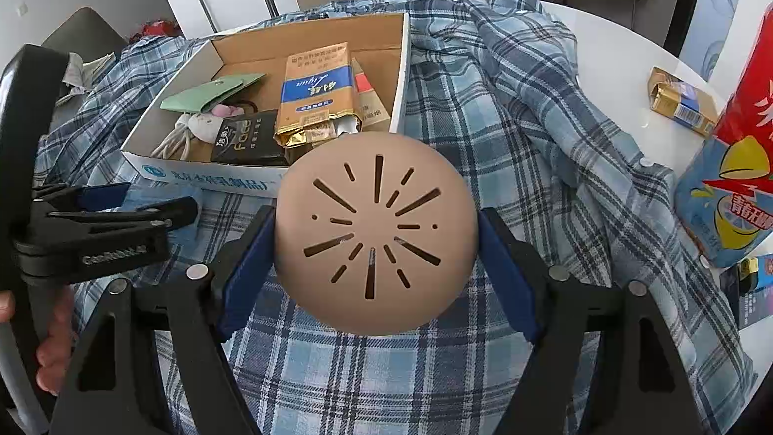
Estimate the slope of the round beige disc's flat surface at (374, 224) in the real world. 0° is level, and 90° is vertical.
19 degrees
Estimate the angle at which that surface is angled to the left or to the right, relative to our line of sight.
to the right by 2 degrees
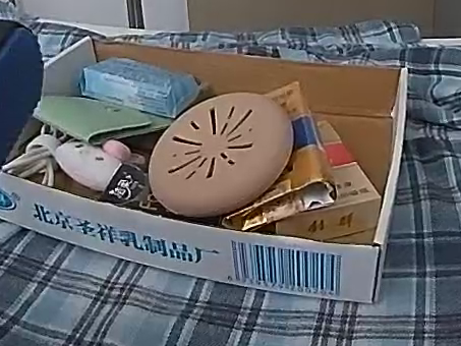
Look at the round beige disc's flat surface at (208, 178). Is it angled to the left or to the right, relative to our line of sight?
to the left
